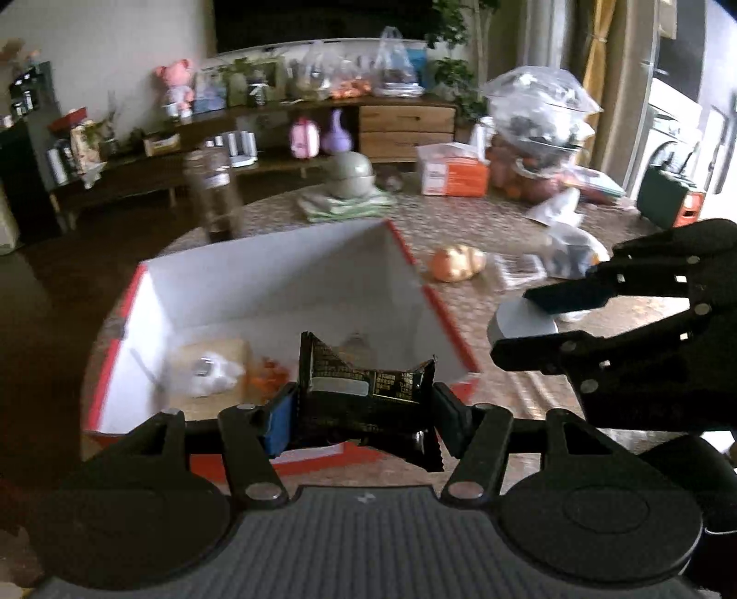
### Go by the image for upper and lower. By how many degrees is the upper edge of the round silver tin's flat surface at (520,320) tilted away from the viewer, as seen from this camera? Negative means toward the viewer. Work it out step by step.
Normal (right, down, forward): [0.05, -0.67, -0.74]
Result: 42

